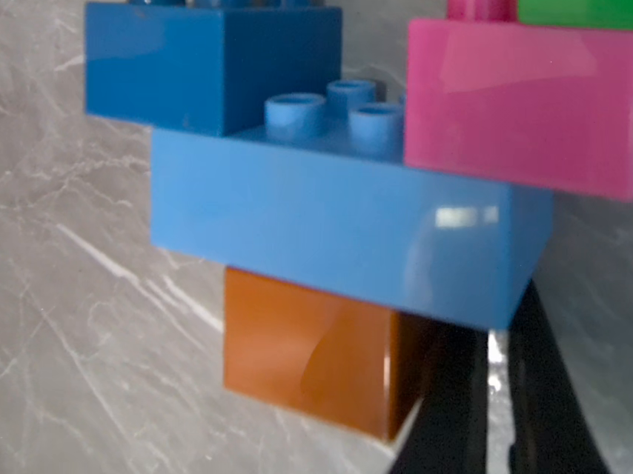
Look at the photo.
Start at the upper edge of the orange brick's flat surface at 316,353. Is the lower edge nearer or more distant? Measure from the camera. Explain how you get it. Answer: Normal (right, down, forward): (-0.60, 0.35, -0.72)
Result: more distant
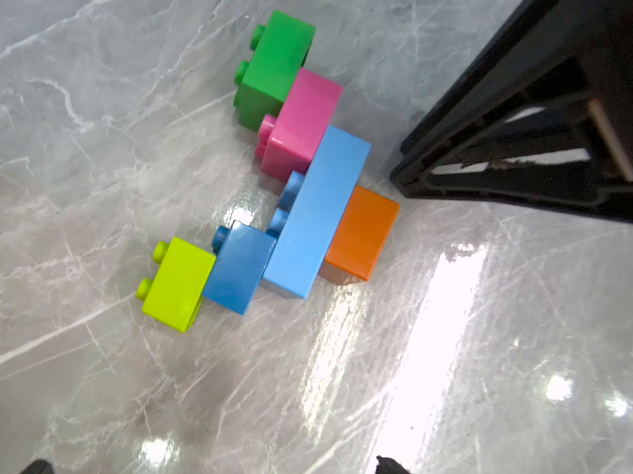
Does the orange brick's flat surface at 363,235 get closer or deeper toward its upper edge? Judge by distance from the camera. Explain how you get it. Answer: Normal (right, down, forward): (0.21, -0.17, -0.96)
Result: deeper
